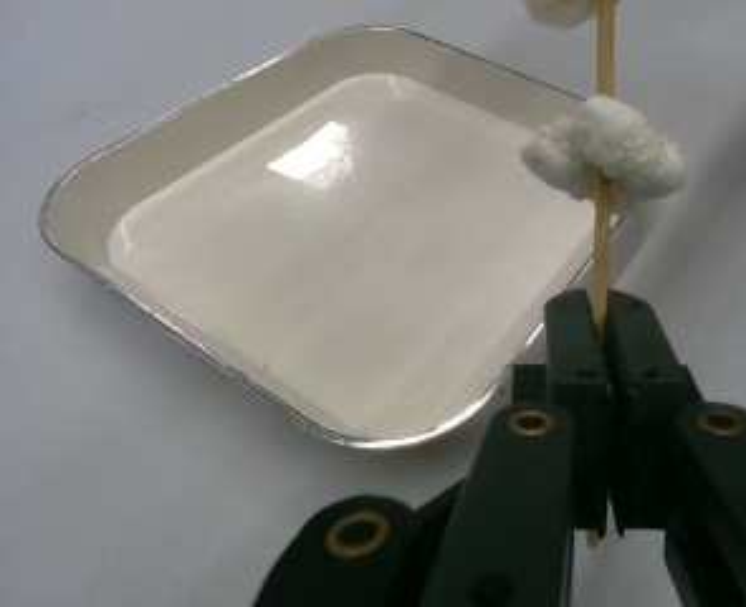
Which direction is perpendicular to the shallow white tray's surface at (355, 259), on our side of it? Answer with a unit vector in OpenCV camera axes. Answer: (-0.17, -0.60, -0.78)
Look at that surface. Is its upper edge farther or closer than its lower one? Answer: farther
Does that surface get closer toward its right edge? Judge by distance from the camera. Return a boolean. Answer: true
